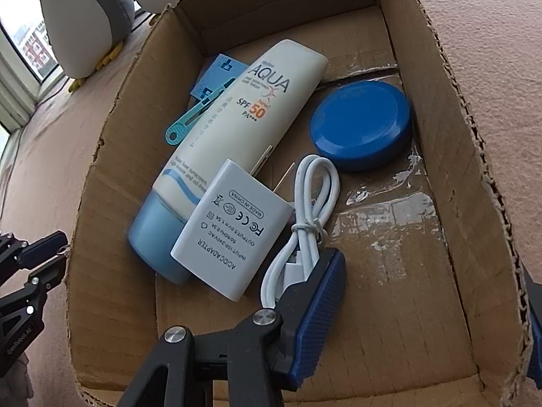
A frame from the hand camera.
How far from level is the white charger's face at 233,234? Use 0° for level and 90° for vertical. 36°
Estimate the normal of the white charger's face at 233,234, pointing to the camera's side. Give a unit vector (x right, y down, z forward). [-0.01, -0.06, -1.00]
